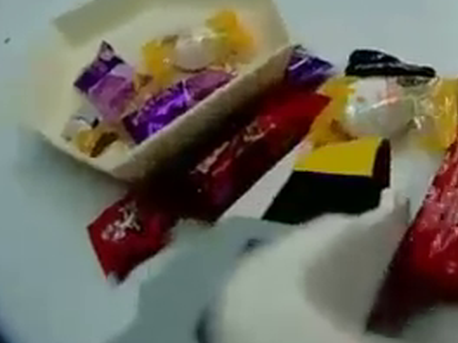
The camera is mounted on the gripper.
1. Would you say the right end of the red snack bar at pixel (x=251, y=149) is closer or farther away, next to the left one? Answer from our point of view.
farther away
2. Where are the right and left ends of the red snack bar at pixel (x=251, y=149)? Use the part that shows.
(x=316, y=87) and (x=189, y=211)
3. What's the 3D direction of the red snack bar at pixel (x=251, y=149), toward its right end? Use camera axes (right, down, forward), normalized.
(0.70, -0.68, 0.21)
